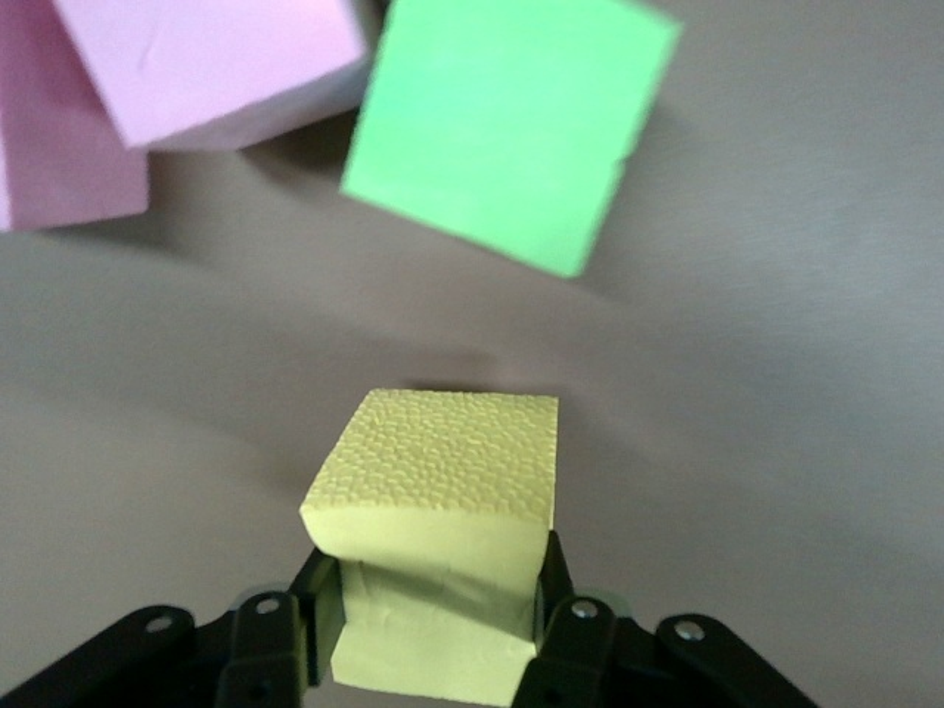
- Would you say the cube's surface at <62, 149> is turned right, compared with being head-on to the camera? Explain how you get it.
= Normal (right, down, forward): [0.98, 0.19, 0.02]
Result: yes
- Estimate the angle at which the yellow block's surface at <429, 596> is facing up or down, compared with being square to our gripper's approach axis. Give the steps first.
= Normal (right, down, forward): [-0.13, 0.39, -0.91]
Fingers: [0.01, -0.08, 1.00]
Result: 18 deg down
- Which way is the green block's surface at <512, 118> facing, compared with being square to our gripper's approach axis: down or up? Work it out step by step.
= Normal (right, down, forward): [-0.05, 0.31, -0.95]
Fingers: [0.01, -0.08, 1.00]
Result: down
